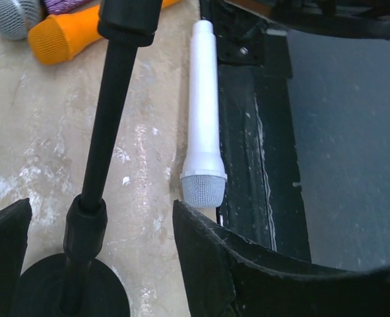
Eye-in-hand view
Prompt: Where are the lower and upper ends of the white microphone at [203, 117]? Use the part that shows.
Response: [204, 207] and [202, 20]

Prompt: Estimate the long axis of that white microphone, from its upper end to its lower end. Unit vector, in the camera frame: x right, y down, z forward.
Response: [0.00, 0.94, -0.35]

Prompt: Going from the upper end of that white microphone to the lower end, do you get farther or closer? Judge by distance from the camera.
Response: Closer.

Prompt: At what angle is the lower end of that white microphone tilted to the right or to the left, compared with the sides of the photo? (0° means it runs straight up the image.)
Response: Right by 1°.

